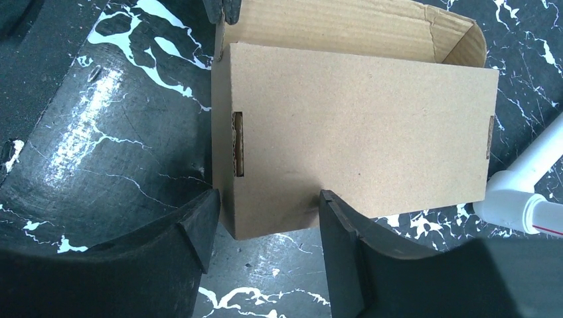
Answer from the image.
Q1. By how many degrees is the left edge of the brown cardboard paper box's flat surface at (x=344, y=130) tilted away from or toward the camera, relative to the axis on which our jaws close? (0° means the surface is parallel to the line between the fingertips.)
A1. Toward the camera by 21 degrees

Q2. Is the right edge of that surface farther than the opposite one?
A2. Yes

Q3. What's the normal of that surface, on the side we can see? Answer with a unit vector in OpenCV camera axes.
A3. [0.37, 0.12, -0.92]

